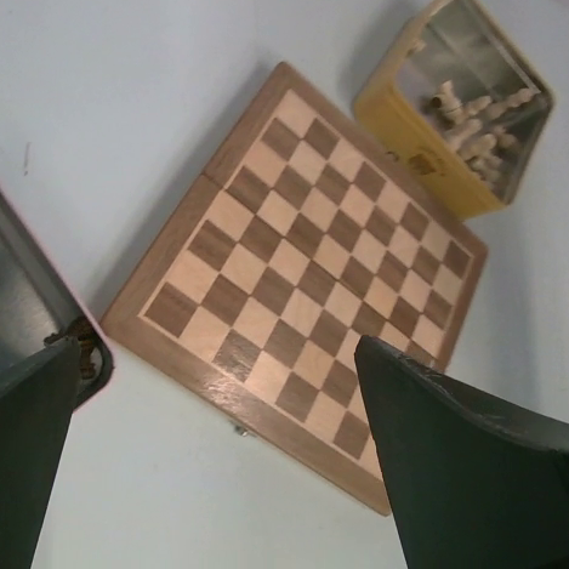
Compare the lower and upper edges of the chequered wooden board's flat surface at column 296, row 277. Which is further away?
The upper edge.
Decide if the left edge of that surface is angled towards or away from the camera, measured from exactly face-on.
Towards.
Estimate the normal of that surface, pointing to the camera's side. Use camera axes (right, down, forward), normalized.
(0.51, -0.14, -0.85)
